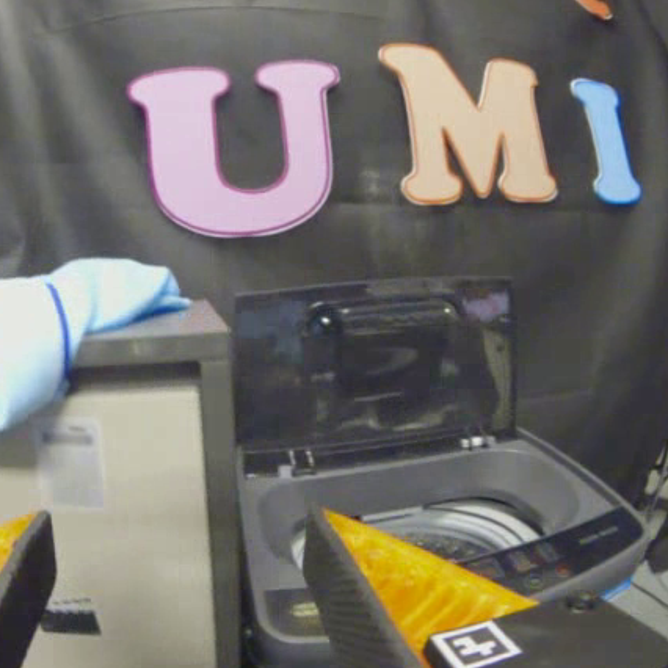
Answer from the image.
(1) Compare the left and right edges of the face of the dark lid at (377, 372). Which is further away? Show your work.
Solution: Normal (right, down, forward): (0.24, 0.10, -0.97)
Result: right
